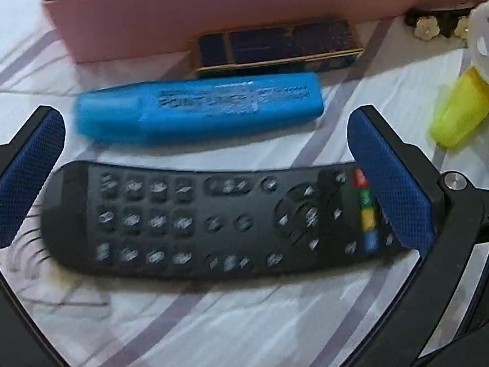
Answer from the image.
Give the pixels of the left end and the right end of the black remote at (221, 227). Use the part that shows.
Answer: (42, 209) and (400, 206)
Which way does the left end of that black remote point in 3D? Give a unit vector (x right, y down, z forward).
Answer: (-0.99, 0.01, -0.16)
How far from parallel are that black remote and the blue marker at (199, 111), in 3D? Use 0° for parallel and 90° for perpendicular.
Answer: 7°
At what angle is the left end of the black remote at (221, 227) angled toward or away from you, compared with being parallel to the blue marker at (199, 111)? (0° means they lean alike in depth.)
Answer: 0°
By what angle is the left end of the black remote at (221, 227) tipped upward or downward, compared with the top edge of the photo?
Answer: down by 1°
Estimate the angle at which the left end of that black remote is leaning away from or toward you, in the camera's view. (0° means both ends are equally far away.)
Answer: toward by 7°
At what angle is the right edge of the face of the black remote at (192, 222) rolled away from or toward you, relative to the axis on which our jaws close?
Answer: away by 2°
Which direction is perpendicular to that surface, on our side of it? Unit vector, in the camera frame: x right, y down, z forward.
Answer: (0.16, -0.21, -0.96)
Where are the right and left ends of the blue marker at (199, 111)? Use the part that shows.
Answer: (322, 96) and (74, 116)
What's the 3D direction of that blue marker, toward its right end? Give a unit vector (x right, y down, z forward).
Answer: (0.97, -0.13, 0.18)
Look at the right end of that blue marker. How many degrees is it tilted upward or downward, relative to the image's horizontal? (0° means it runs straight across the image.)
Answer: up by 5°
